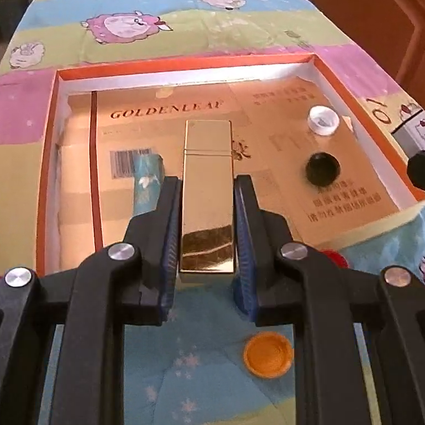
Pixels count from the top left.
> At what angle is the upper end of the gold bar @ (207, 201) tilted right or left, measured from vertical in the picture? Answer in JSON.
{"direction": "none", "degrees": 0}
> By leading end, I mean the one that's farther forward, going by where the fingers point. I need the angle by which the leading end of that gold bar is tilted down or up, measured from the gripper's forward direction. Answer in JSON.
{"direction": "up", "degrees": 37}
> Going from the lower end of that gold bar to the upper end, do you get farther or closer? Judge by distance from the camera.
Farther
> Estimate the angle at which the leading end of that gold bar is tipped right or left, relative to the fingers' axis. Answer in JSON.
{"direction": "none", "degrees": 0}
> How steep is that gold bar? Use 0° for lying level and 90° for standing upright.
14°
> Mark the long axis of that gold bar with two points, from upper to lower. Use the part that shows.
(207, 119) and (208, 282)
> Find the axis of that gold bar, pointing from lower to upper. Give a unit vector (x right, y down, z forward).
[-0.01, -0.95, 0.32]
